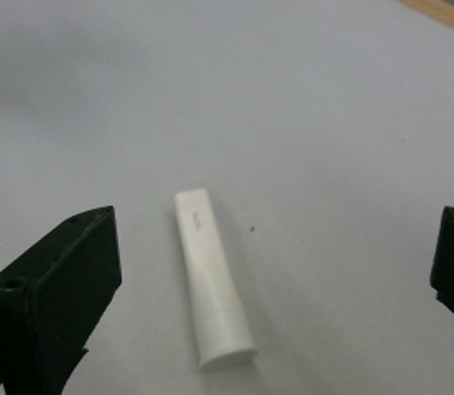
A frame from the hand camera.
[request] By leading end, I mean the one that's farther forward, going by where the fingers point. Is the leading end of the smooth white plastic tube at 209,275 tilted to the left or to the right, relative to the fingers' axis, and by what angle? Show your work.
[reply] Ends: upper 190,191; lower 229,366
Axis, lower to upper (right, down, forward): (-0.23, -0.75, 0.62)
Fingers: (0.04, -0.31, 0.95)
Result: 18° to the left
